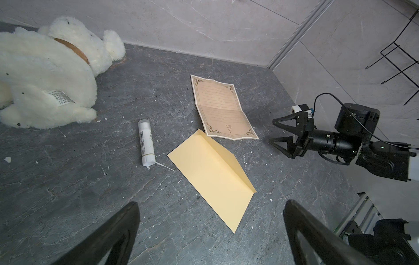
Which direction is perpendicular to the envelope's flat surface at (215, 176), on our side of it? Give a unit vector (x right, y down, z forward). [0.41, -0.50, -0.76]
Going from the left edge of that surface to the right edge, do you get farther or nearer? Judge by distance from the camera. Farther.
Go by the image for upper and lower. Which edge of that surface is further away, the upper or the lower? Upper.
